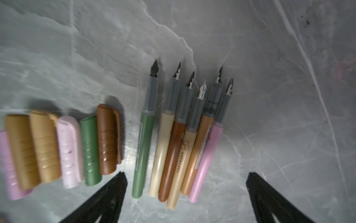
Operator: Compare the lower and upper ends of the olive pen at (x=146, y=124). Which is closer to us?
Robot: The upper end
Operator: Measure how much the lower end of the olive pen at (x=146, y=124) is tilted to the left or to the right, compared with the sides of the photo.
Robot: To the left by 8°
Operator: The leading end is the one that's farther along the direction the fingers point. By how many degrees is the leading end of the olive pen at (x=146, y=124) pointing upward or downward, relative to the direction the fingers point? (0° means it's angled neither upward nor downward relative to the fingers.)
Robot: Upward by 69°
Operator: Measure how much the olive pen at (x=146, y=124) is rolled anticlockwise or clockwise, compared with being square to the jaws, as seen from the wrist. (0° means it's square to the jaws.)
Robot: Clockwise by 11°
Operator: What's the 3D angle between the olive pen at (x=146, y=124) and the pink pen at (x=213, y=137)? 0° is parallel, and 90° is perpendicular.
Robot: 7°
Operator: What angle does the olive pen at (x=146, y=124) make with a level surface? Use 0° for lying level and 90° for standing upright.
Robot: 3°
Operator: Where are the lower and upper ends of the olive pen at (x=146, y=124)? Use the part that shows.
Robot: (x=136, y=198) and (x=156, y=60)
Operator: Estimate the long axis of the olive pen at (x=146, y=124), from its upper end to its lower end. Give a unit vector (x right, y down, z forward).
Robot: [-0.18, 0.98, 0.13]
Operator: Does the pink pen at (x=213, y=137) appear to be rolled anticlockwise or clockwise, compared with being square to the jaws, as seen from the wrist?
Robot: Clockwise
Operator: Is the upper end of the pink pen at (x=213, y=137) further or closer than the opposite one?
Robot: Closer
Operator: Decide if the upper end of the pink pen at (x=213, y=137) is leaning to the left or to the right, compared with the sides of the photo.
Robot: To the right
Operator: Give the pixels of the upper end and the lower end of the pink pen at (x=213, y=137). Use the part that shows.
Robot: (x=232, y=78) and (x=192, y=202)
